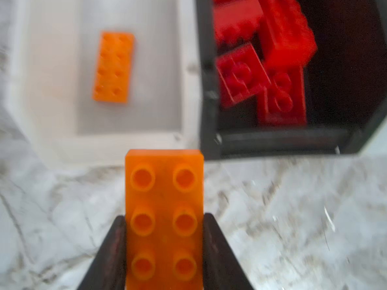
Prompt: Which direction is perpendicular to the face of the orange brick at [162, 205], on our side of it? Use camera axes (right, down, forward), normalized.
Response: x=0.11, y=0.08, z=-0.99

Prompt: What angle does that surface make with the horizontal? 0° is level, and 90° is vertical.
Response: 5 degrees.

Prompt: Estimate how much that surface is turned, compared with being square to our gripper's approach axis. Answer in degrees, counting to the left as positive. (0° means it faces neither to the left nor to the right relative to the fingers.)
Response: 2

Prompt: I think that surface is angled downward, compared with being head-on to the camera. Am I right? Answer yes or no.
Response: Yes.

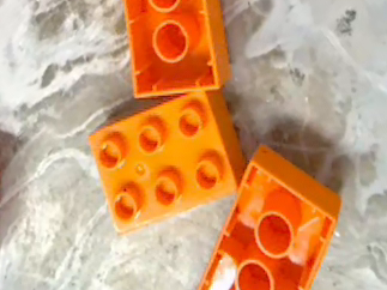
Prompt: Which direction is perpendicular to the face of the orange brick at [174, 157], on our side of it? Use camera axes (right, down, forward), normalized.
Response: x=-0.27, y=0.25, z=-0.93

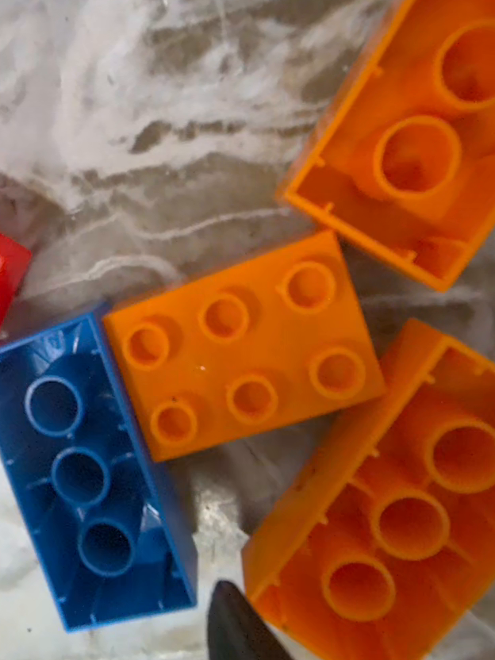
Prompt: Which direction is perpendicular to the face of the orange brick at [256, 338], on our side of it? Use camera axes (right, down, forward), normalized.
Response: x=0.08, y=0.16, z=-0.98

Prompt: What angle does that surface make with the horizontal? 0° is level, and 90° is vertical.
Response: 2 degrees.

